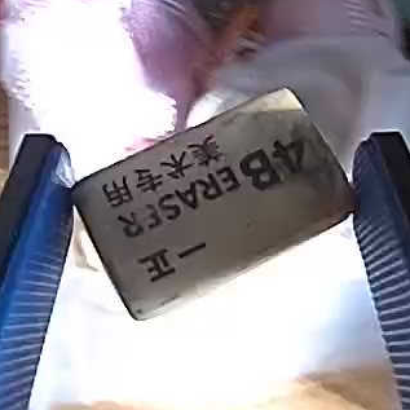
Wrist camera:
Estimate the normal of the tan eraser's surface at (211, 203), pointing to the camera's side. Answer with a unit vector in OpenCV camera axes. x=0.03, y=-0.22, z=-0.98
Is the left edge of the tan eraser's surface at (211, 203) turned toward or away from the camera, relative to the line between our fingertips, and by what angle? Toward by 2°
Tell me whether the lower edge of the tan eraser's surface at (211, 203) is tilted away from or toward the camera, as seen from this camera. Toward
